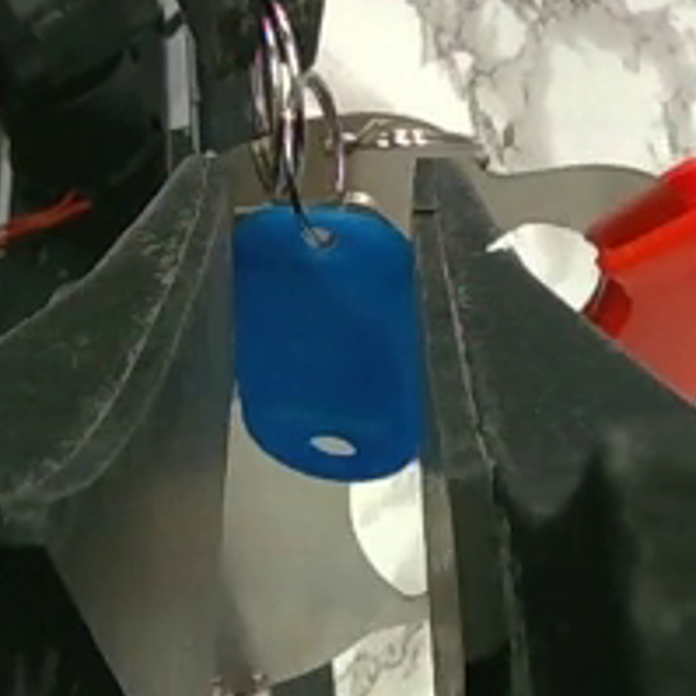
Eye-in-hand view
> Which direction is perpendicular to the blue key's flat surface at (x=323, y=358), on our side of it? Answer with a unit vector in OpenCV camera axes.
x=-0.13, y=0.49, z=-0.86
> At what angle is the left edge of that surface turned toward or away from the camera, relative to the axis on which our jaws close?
away by 6°
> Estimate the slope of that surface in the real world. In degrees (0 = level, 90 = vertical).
62°
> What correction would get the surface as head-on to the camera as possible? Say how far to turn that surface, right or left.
turn it right by 10°
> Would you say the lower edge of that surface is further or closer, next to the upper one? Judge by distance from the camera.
further
